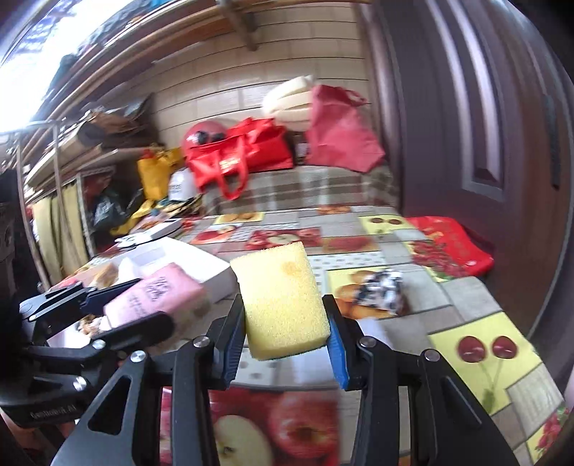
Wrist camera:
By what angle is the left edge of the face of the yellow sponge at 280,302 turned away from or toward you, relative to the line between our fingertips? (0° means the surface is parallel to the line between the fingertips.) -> Away by 11 degrees.
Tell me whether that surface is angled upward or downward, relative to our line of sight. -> Up.
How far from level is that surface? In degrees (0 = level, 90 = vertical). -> 30 degrees.
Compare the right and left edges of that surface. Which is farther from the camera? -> Left.
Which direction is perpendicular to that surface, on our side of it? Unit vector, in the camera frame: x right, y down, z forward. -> (-0.17, -0.63, -0.75)
